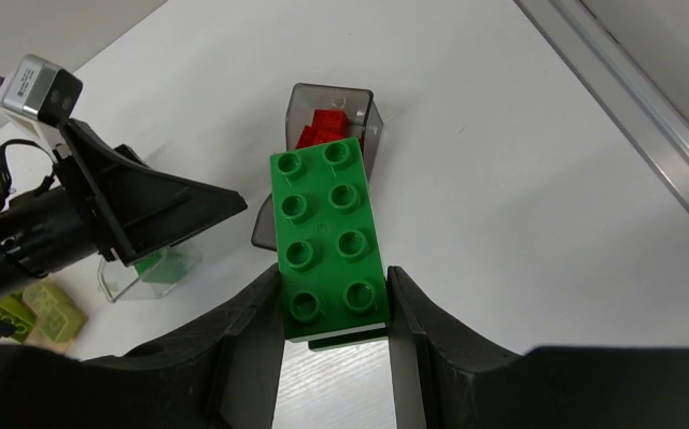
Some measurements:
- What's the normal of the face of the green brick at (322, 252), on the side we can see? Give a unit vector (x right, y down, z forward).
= [-0.14, -0.37, -0.92]
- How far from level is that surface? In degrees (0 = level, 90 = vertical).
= 13 degrees.
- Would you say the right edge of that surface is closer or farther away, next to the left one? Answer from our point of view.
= Closer.
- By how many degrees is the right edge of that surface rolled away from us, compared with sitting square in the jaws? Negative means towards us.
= -6
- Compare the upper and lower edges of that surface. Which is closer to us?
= Lower.
